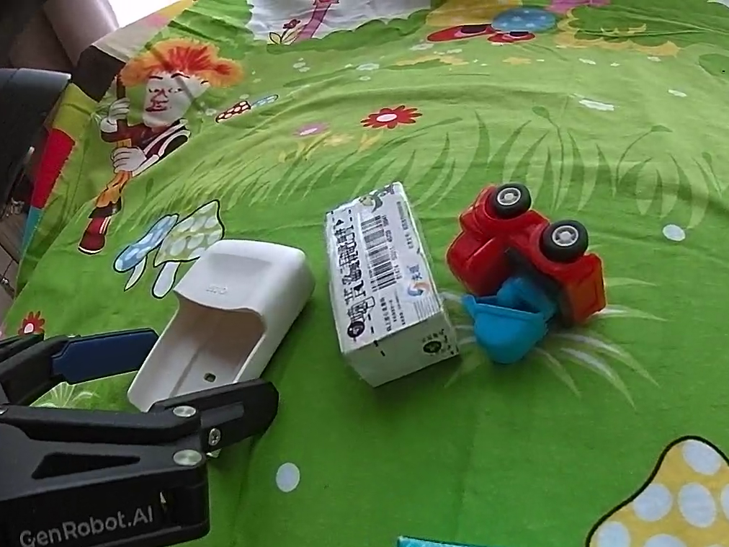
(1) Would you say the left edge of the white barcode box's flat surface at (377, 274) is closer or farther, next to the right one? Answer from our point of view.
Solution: Farther
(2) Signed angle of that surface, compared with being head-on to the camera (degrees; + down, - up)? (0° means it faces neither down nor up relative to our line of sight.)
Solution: -42
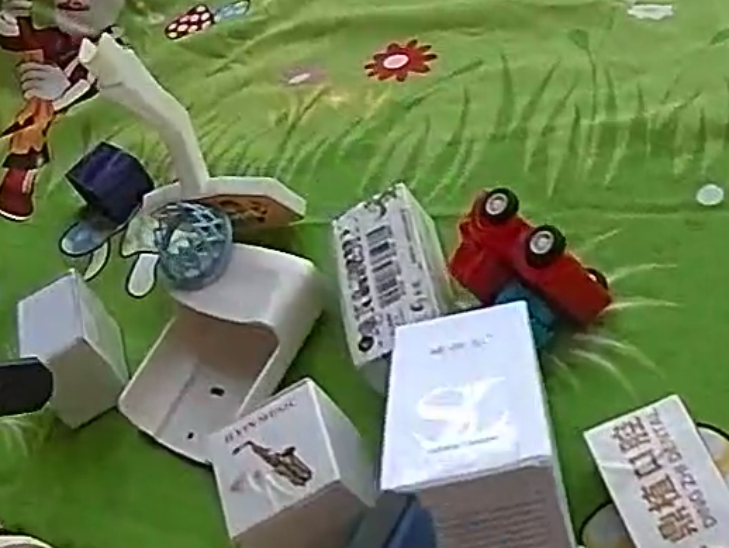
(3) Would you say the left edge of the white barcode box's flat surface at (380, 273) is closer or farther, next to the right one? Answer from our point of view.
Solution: Farther
